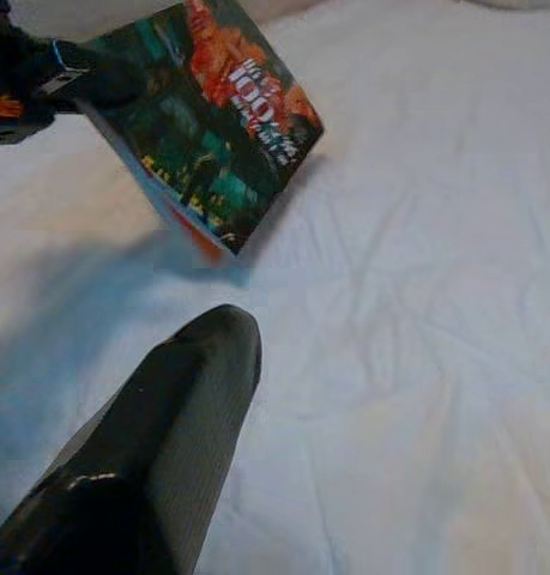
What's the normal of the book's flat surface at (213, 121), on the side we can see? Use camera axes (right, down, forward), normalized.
[0.65, -0.17, -0.74]

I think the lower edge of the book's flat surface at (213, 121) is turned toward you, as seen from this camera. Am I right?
yes

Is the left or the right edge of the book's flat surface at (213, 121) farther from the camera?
right

